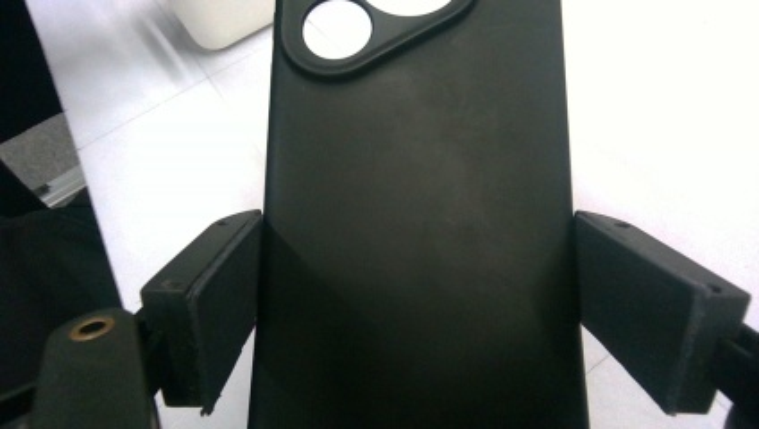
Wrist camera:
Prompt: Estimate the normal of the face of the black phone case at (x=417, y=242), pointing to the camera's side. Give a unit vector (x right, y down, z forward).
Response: (-0.01, -0.08, -1.00)

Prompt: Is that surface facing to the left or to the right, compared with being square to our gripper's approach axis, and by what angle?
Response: to the left by 1°

